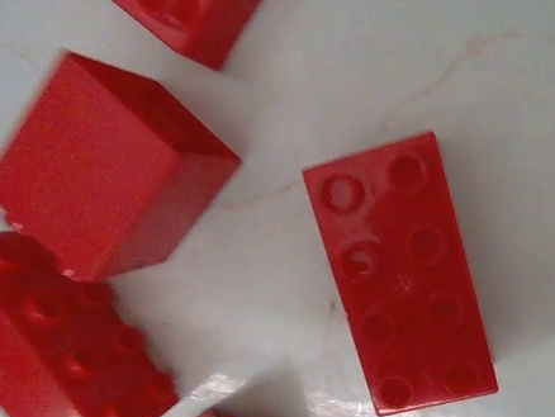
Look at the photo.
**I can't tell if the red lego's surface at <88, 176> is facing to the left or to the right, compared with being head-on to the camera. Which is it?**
Left

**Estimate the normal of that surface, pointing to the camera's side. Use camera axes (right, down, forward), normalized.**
[-0.35, 0.06, -0.94]

